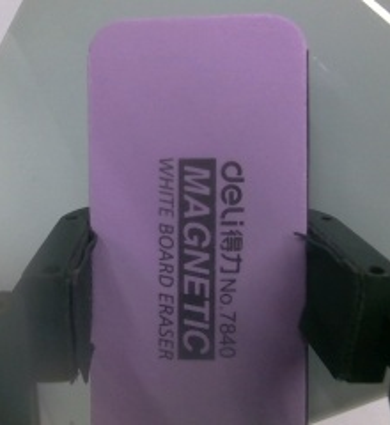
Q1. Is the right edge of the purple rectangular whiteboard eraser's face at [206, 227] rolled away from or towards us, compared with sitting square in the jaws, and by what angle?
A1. 7 deg towards

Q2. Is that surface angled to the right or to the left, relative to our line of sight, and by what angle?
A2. 0 deg

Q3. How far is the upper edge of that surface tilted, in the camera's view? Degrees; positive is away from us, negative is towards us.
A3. -4

